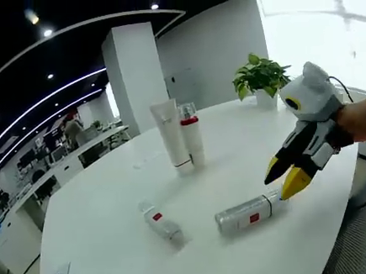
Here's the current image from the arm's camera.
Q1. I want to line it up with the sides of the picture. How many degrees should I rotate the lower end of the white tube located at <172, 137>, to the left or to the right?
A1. turn it 18° left

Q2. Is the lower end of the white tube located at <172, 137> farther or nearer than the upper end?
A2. farther

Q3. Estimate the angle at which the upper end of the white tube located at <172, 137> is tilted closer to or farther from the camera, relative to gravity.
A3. 2° farther

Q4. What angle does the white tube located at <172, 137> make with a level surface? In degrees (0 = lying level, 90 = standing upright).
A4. 88°

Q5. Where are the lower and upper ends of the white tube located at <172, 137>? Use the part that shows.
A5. <184, 172> and <161, 102>

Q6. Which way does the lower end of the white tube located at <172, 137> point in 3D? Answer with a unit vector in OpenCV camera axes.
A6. (0.29, 0.93, 0.21)

